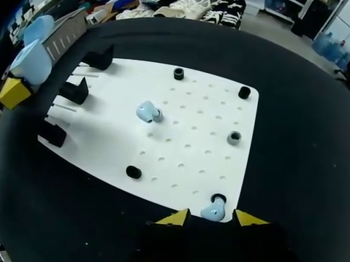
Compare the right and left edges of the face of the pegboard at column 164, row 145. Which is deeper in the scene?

left

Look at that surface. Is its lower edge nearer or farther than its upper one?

nearer

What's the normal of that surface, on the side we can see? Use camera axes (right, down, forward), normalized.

[-0.09, -0.40, -0.91]

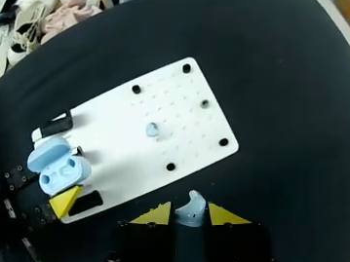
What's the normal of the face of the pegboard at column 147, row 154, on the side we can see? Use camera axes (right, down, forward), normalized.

[-0.01, -0.15, -0.99]

